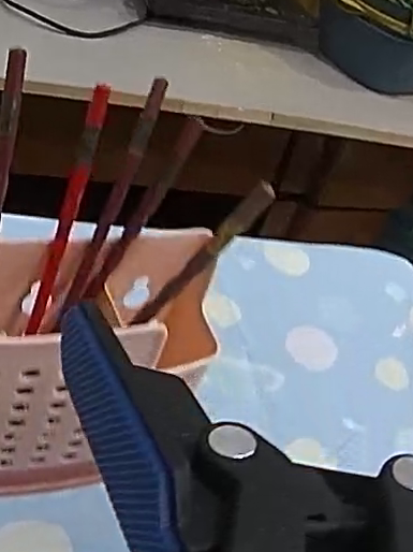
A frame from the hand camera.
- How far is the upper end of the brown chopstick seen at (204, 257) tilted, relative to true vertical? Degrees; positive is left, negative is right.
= -23
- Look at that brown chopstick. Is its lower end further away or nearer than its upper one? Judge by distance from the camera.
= further away
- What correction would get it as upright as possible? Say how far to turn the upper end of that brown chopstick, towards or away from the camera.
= turn it towards the camera by 15 degrees
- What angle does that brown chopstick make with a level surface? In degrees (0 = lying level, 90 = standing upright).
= 63 degrees
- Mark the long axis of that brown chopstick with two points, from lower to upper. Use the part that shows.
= (134, 325) and (271, 186)
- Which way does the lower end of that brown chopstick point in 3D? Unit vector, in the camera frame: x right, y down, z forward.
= (-0.67, 0.64, 0.37)
